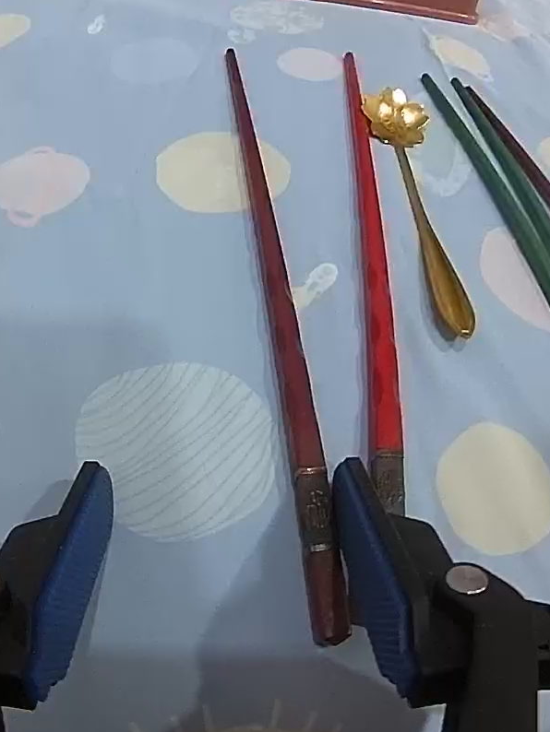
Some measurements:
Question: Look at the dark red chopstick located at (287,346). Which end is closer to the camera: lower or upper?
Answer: The lower end

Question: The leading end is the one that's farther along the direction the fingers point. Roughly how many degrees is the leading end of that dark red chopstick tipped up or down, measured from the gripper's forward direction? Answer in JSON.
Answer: {"direction": "up", "degrees": 38}

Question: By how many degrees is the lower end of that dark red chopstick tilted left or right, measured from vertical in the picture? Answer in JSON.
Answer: {"direction": "right", "degrees": 10}

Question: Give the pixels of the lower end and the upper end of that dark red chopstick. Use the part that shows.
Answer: (333,644) and (228,49)

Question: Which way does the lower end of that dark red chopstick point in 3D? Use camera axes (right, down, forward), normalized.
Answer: (0.13, 0.85, -0.52)

